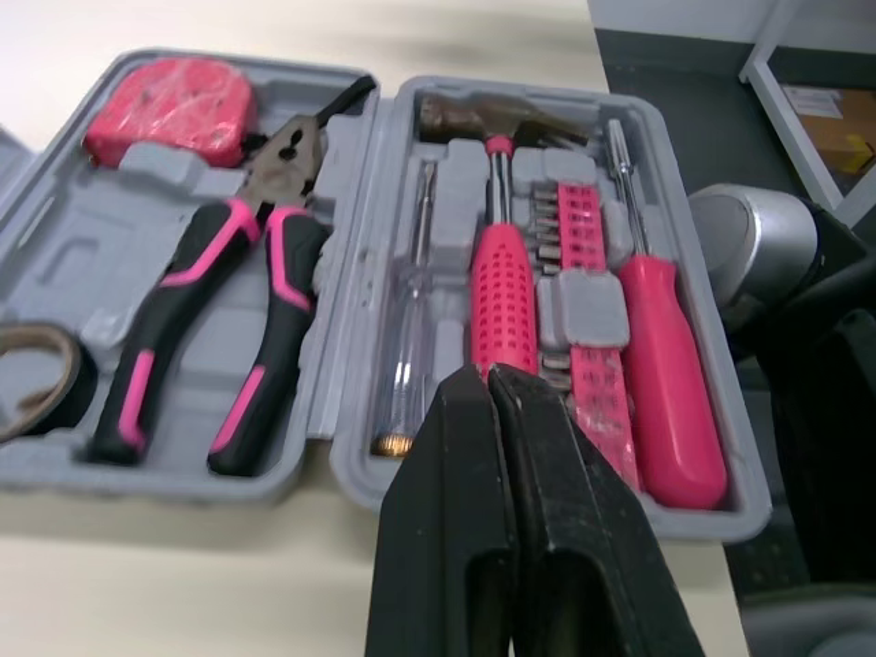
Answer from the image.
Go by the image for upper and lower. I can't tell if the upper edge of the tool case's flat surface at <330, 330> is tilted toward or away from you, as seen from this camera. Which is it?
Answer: Away.
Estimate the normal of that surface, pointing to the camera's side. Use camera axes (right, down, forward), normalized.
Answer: (-0.03, -0.58, -0.82)
